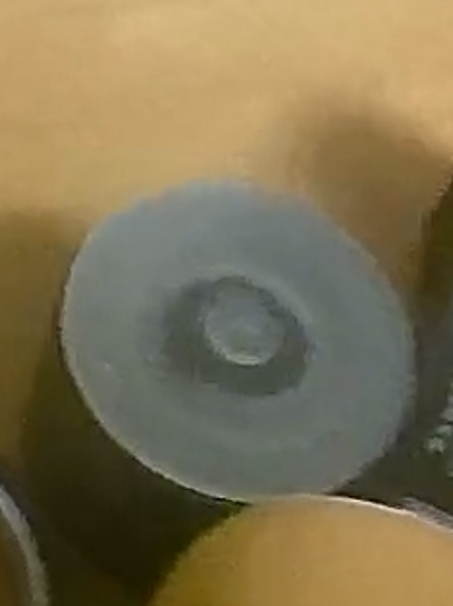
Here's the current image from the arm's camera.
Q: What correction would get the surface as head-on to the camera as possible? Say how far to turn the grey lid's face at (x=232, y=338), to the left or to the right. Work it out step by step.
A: Normal (right, down, forward): [0.28, -0.54, -0.79]
Result: turn it 20° to the left
